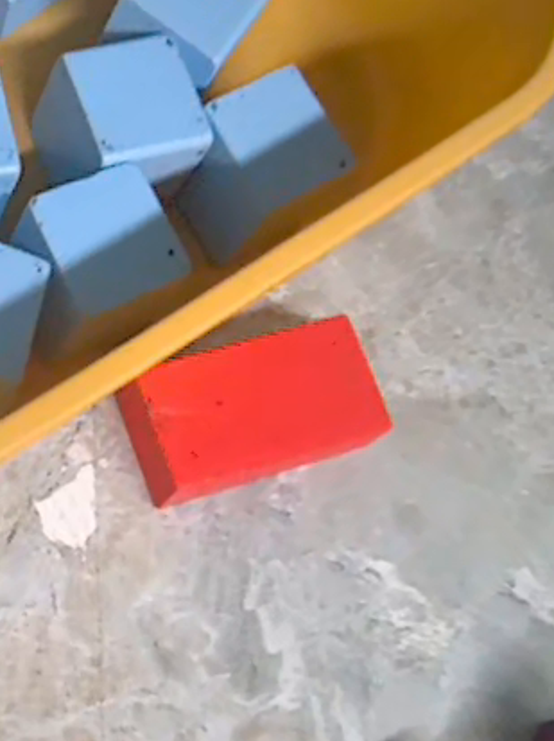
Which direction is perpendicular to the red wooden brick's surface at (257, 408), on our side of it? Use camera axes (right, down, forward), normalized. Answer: [0.40, -0.38, -0.83]
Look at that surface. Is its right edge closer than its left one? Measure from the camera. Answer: Nope.
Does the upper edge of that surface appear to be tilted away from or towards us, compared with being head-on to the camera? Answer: Away from us.
